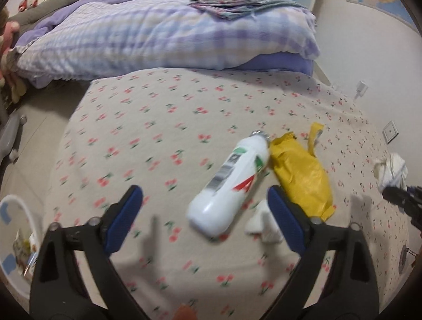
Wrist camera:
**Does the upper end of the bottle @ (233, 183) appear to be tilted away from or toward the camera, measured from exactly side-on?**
Away from the camera

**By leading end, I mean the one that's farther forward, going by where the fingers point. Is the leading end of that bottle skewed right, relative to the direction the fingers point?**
Yes

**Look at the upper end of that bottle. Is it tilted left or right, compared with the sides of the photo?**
Right

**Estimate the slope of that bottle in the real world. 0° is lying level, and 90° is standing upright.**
1°

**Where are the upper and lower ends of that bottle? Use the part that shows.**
(264, 132) and (198, 232)

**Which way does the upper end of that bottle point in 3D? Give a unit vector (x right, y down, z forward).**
x=0.55, y=-0.68, z=0.49

